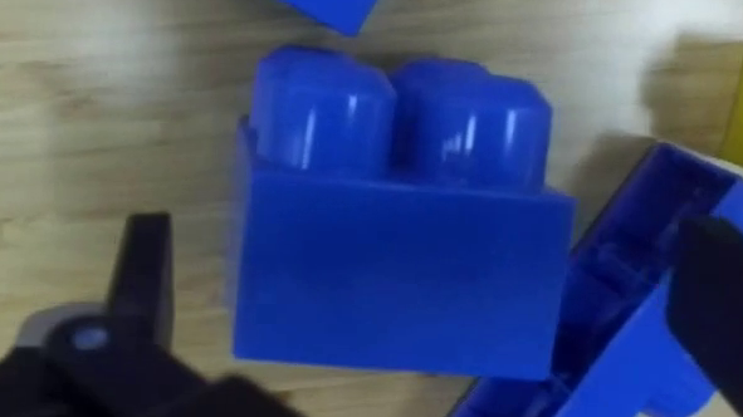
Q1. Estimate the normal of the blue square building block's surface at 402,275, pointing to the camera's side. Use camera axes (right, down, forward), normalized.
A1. [0.17, 0.31, -0.93]

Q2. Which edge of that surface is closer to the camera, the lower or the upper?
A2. The upper edge.

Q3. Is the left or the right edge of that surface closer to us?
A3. The left edge.

